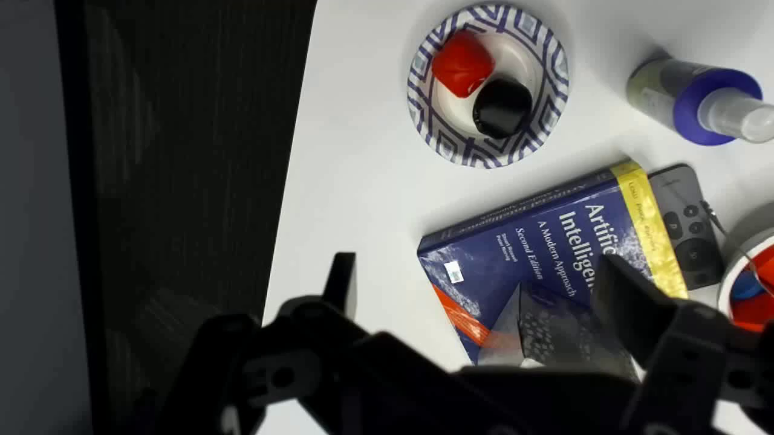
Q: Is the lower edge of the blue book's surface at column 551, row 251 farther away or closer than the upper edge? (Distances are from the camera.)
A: farther away
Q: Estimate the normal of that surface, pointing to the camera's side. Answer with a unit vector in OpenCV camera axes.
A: x=-0.23, y=0.37, z=-0.90
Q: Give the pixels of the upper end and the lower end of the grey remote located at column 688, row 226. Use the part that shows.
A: column 672, row 166 and column 706, row 287
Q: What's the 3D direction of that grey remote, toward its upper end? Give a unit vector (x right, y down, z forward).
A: x=-0.42, y=-0.87, z=-0.26
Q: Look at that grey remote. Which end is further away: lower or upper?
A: lower
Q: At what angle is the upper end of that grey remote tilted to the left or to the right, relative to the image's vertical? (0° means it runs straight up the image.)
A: 16° left
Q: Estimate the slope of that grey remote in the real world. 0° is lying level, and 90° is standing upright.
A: 0°
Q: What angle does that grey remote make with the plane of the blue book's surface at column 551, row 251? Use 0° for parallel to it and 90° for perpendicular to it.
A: 0°
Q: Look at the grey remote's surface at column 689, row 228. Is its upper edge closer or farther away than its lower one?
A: closer
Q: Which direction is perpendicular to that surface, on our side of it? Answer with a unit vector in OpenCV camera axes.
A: x=-0.23, y=0.38, z=-0.90
